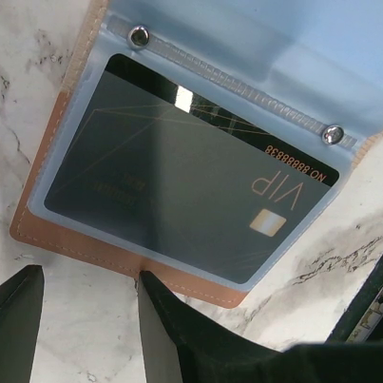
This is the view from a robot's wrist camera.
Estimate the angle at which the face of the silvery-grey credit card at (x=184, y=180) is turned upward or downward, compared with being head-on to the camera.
downward by 26°
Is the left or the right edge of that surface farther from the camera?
the right edge
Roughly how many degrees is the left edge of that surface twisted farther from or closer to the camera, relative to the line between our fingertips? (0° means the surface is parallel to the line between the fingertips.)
closer to the camera by 1°
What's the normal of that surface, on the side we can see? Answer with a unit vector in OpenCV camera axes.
[0.22, 0.46, -0.86]
